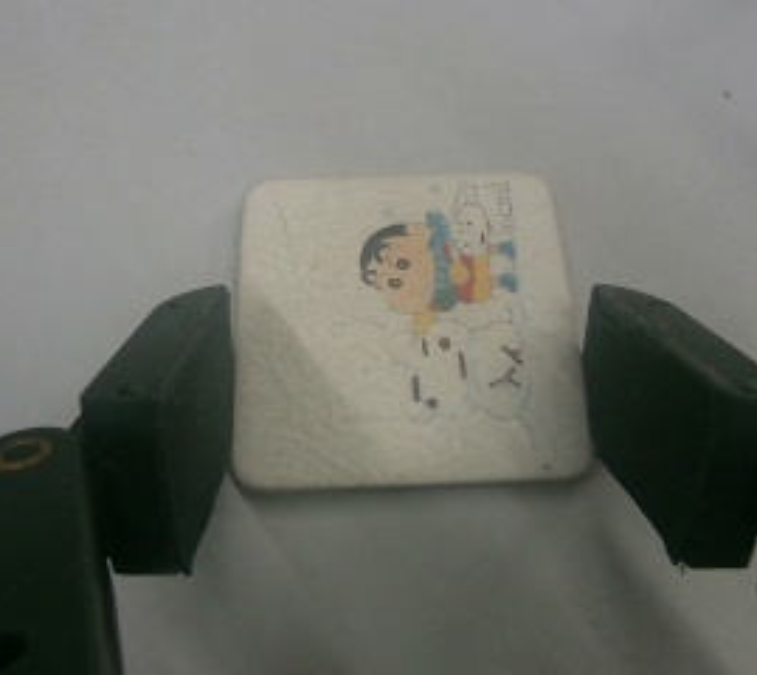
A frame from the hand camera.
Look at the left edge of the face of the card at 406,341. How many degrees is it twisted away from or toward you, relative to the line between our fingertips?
0°

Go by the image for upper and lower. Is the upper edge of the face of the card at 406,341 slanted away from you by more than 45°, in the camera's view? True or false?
false

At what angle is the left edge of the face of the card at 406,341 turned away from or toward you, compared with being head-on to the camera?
toward by 5°

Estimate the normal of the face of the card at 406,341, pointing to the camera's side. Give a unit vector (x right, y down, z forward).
(0.03, -0.36, -0.93)

